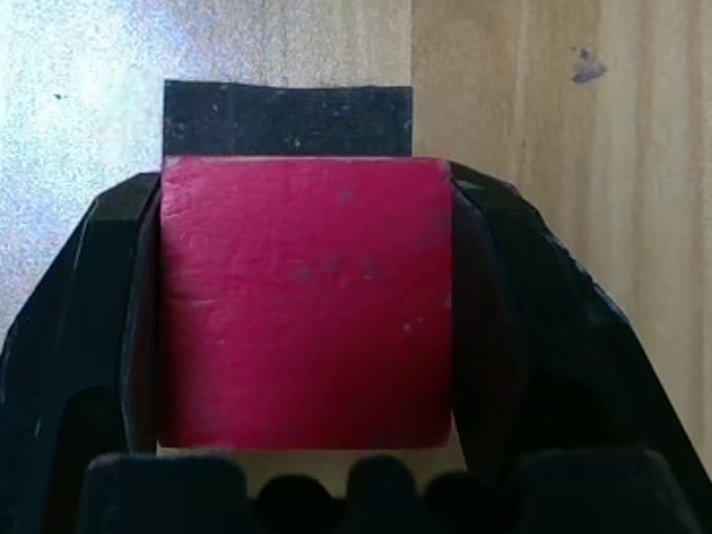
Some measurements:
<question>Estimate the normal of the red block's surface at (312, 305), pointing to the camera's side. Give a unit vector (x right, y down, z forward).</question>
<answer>[0.16, 0.07, -0.98]</answer>
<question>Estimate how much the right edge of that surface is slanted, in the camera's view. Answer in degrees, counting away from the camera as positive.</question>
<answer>6</answer>
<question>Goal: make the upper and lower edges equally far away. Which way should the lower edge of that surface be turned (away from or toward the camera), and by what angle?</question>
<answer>turn it 7 degrees toward the camera</answer>
